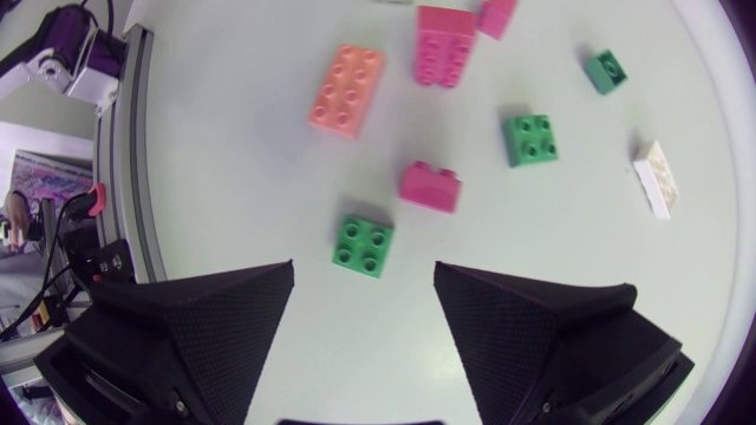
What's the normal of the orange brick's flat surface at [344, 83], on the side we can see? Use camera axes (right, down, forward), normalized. x=-0.07, y=0.04, z=-1.00
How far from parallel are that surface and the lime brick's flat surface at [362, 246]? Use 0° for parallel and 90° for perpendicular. 1°
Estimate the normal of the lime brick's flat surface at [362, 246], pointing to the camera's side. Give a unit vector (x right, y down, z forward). x=-0.07, y=0.03, z=-1.00
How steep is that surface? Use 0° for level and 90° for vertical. 2°
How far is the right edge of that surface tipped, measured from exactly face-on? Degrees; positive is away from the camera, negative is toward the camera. -7
